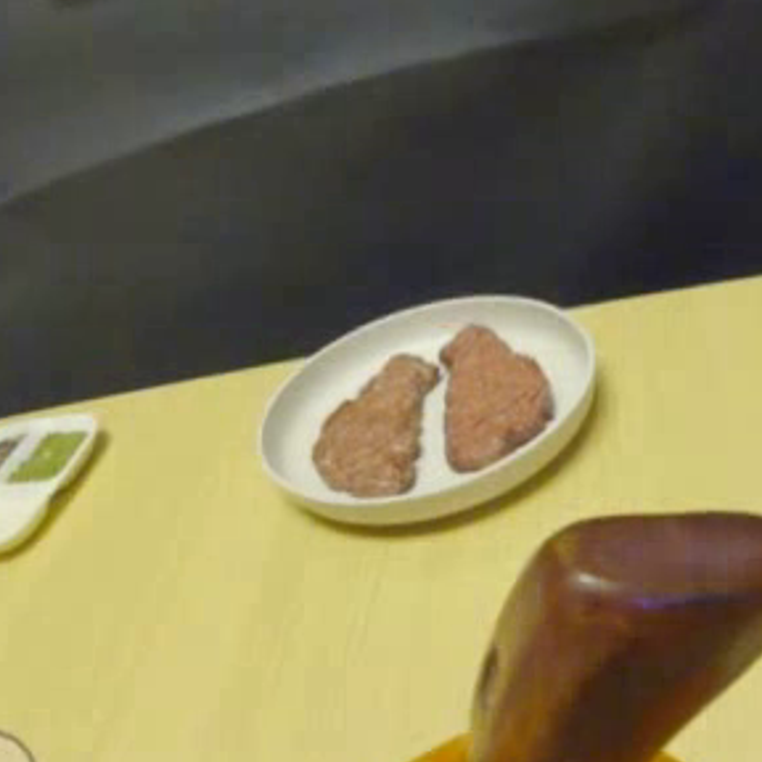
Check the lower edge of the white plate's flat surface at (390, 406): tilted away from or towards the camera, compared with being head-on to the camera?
towards
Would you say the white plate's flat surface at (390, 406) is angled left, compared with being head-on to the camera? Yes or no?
yes
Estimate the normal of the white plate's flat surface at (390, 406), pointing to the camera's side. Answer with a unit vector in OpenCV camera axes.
(-0.38, -0.77, -0.52)
